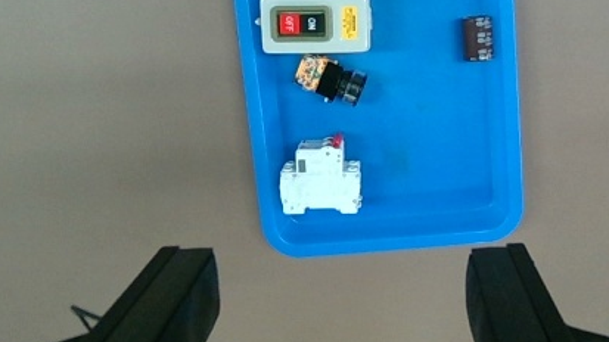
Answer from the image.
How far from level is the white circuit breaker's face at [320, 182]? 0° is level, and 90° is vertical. 3°
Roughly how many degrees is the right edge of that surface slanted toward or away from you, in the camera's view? 3° toward
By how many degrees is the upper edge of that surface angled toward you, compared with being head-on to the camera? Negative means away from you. 20
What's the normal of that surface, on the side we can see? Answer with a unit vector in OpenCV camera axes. x=-0.07, y=0.32, z=-0.95
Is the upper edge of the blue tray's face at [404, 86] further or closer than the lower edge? Closer
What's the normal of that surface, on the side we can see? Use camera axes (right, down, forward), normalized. x=-0.11, y=0.34, z=-0.93
